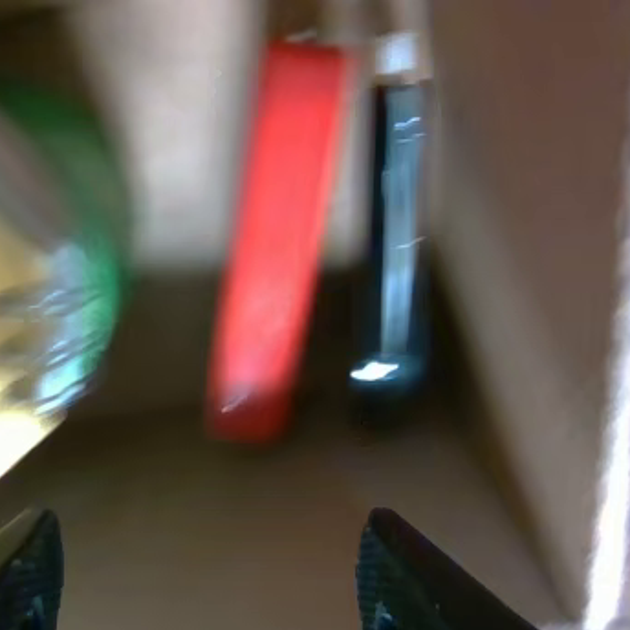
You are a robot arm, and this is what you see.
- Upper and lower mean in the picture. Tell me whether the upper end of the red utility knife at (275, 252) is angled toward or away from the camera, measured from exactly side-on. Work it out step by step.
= Ends: upper (316, 46); lower (237, 441)
Axis, lower to upper (right, down, forward): x=0.21, y=-0.93, z=-0.31
Result: Toward
